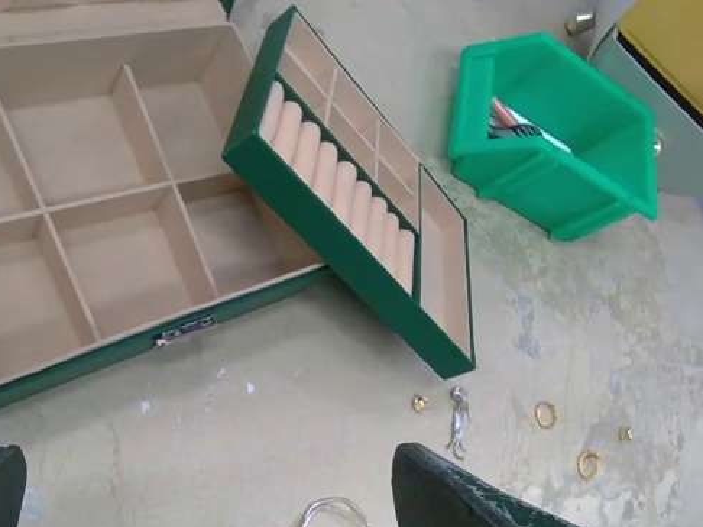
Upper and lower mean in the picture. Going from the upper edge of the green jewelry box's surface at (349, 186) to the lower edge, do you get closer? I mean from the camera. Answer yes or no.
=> Yes.
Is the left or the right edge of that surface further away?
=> Right.
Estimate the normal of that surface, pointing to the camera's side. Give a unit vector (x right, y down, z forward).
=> x=0.80, y=-0.43, z=-0.42
